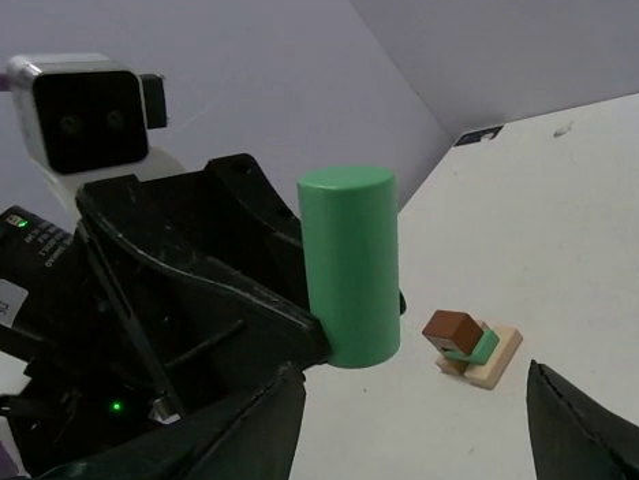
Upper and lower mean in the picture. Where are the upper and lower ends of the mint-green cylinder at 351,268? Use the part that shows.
339,166 and 363,367
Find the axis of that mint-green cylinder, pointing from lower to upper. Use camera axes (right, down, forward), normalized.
[-0.12, -0.95, -0.29]
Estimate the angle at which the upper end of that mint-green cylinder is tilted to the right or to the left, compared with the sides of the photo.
left by 7°
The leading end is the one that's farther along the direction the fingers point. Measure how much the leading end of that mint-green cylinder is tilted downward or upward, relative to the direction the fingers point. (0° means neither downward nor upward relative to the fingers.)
up by 65°
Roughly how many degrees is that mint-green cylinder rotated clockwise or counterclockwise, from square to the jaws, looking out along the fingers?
CCW by 3°
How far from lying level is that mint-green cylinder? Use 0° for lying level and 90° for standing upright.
54°
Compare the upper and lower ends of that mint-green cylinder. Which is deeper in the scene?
lower
